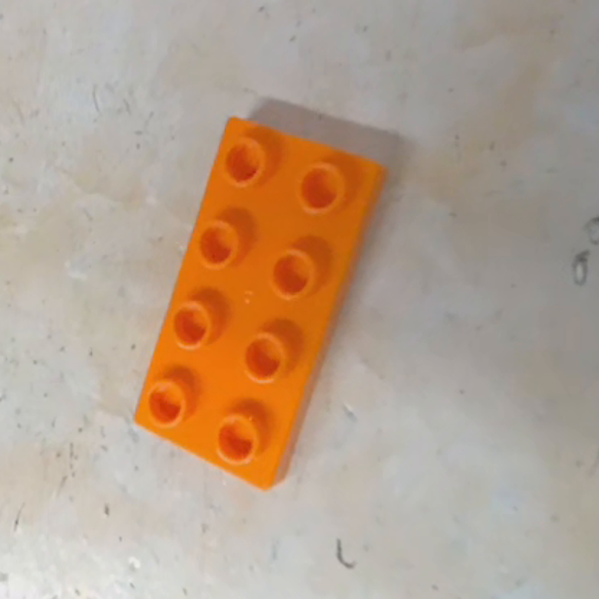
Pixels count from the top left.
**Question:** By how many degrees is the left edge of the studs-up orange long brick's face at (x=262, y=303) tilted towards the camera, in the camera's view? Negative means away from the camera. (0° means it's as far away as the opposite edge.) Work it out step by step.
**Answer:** Normal (right, down, forward): [-0.29, 0.04, -0.96]
Result: -19

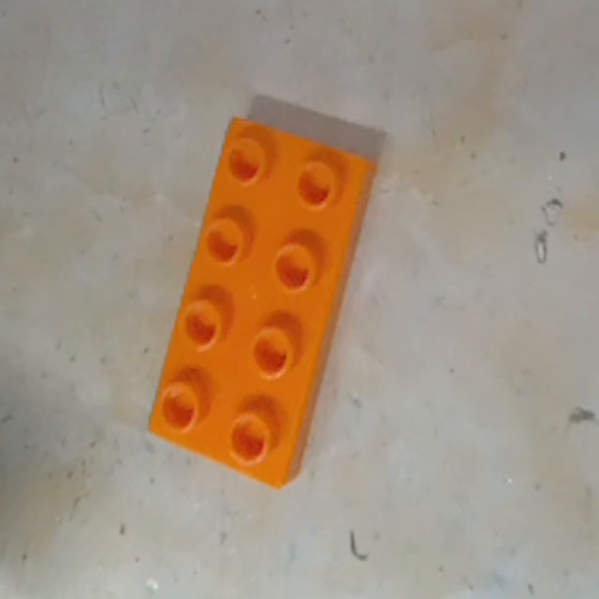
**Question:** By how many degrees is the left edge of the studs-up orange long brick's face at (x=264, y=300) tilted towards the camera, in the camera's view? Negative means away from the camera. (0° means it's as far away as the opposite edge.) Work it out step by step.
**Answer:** Normal (right, down, forward): [-0.33, 0.08, -0.94]
Result: -21

